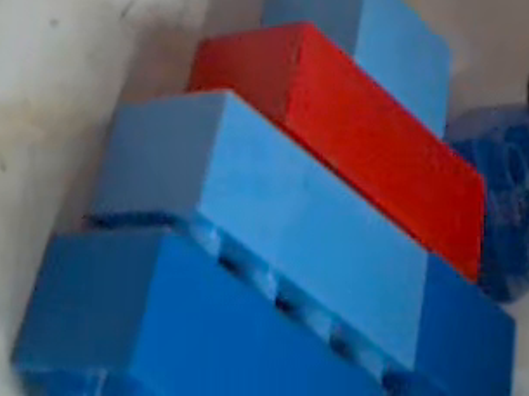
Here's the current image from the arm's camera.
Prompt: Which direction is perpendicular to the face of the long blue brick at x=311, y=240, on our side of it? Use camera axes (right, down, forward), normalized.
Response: (0.72, -0.05, -0.70)

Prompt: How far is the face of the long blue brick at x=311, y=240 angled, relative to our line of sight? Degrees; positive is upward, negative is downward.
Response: 3

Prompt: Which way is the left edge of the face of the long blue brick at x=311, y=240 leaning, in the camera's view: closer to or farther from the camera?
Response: Closer

